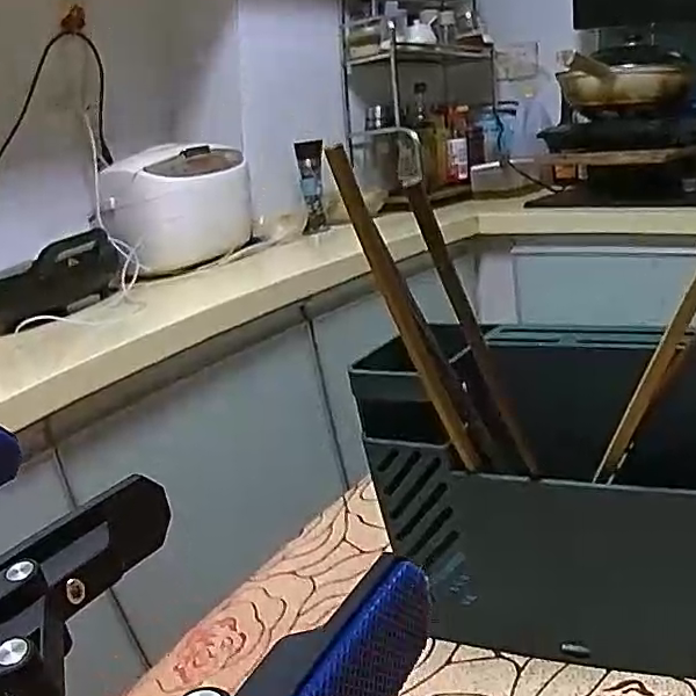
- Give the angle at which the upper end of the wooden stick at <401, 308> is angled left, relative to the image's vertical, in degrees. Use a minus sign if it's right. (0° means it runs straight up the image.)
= 24
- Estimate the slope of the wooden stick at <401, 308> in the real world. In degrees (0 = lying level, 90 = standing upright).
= 70 degrees.
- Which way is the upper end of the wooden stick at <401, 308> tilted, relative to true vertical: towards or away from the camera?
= Towards.
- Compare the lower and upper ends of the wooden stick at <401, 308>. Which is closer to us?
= Upper.
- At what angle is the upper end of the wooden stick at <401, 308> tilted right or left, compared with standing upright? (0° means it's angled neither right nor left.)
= Left by 15 degrees.
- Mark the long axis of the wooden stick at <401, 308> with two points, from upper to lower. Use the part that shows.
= <333, 144> and <480, 469>
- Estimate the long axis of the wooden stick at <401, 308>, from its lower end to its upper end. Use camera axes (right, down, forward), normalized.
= (-0.43, -0.78, -0.46)
